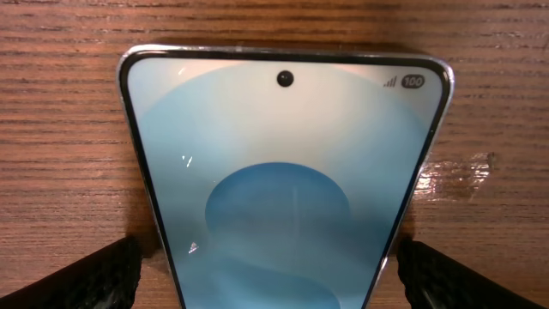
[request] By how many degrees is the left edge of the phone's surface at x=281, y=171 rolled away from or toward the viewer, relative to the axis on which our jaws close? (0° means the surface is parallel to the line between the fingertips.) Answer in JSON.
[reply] {"direction": "toward", "degrees": 1}
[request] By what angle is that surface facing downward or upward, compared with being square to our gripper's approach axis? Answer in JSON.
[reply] {"direction": "down", "degrees": 6}
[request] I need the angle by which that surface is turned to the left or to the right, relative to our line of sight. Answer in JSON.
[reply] {"direction": "right", "degrees": 2}
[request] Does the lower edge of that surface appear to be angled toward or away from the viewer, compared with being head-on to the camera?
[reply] away
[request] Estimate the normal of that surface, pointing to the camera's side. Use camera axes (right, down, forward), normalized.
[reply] x=0.01, y=0.53, z=-0.85
